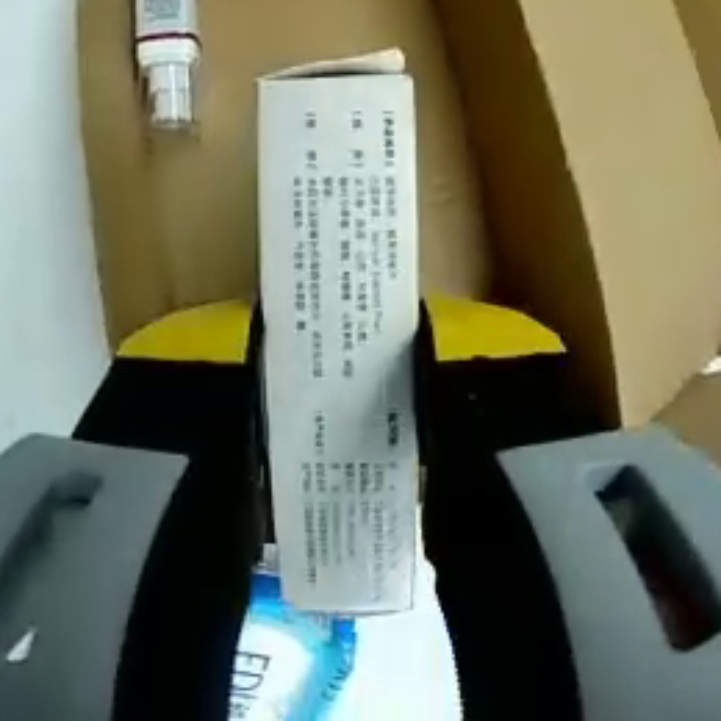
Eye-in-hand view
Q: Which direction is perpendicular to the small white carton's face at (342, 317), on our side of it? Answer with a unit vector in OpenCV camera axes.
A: [0.08, 0.29, -0.95]
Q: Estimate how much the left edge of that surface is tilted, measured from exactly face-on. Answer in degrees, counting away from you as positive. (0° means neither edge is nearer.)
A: -3
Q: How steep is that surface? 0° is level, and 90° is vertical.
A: 8°
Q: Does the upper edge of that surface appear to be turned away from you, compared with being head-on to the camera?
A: no
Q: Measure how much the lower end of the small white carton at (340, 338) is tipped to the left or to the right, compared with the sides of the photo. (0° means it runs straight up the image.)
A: 1° right
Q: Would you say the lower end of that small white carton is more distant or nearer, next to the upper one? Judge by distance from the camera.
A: more distant
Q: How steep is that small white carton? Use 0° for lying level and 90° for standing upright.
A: 8°
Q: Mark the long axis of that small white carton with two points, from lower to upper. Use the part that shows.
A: (343, 616) and (338, 51)
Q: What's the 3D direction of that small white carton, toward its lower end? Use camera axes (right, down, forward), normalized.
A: [0.01, 0.96, 0.29]
